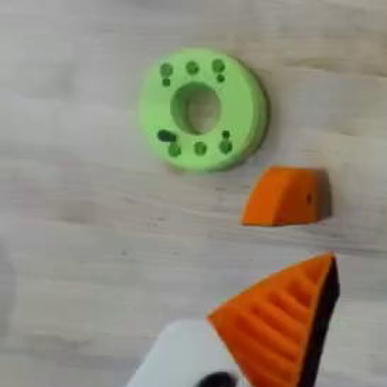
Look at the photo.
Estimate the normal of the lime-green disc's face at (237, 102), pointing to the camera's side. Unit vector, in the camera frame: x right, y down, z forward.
x=-0.49, y=-0.01, z=-0.87
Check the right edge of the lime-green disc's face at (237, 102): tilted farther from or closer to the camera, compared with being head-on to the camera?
Closer.
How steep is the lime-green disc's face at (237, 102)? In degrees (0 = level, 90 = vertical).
1°.
